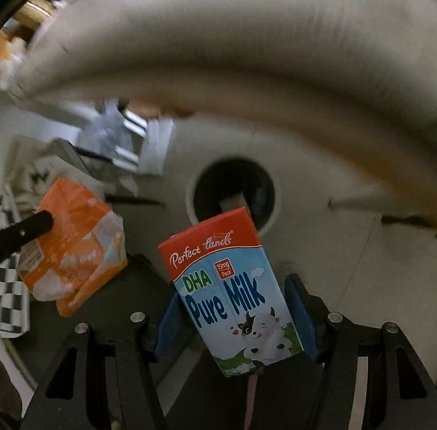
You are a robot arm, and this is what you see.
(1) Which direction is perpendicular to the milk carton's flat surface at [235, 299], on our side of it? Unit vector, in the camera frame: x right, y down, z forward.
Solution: [-0.09, -0.14, -0.99]
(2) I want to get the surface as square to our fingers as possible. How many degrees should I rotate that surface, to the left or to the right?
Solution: 0 deg
